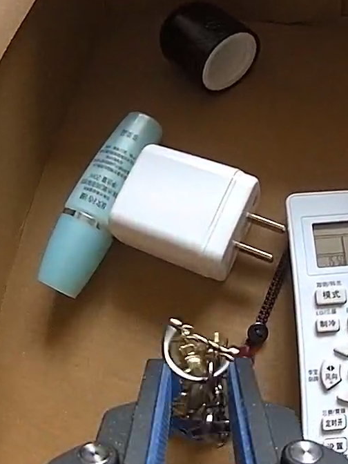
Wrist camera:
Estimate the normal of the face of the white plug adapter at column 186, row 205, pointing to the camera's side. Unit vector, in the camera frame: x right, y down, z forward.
[-0.25, -0.31, -0.92]
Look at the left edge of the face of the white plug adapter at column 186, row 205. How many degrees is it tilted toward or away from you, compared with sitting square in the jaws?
11 deg away
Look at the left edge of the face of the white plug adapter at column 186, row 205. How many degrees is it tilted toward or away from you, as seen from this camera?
14 deg away
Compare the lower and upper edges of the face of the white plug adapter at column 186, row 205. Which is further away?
Upper
